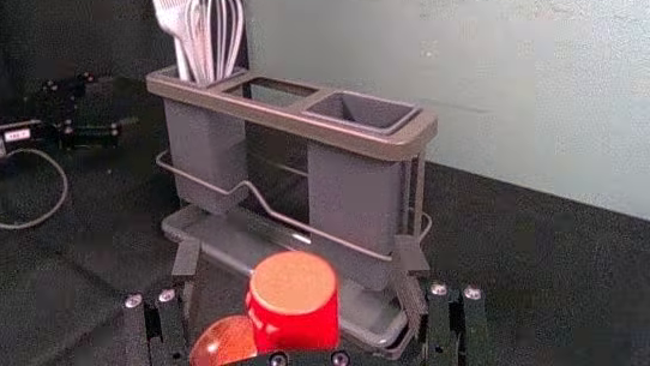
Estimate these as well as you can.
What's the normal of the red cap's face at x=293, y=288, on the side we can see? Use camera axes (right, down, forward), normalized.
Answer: (-0.06, -0.82, -0.57)
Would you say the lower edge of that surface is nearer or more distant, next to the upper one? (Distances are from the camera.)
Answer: Nearer.
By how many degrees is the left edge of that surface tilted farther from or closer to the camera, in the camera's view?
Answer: 7° farther from the camera.
